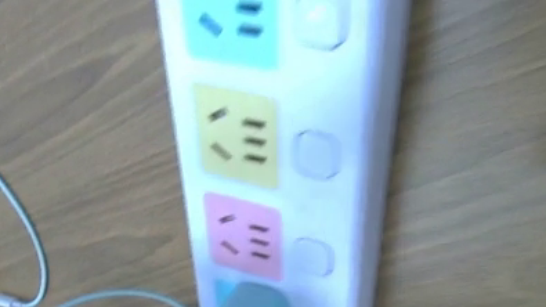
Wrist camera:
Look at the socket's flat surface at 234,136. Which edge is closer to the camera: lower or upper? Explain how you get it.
Normal (right, down, forward): x=-0.47, y=0.37, z=-0.80
Result: Upper
